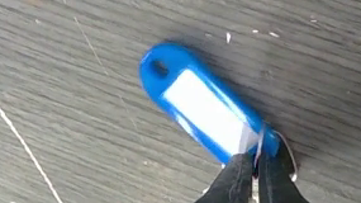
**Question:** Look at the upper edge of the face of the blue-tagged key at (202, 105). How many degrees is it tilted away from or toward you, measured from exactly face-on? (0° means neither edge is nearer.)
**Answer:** 28° toward me

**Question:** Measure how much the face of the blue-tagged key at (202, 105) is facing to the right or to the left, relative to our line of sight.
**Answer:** 26° to the left

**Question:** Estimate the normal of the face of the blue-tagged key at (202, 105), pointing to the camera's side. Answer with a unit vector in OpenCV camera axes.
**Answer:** x=-0.43, y=0.42, z=-0.80

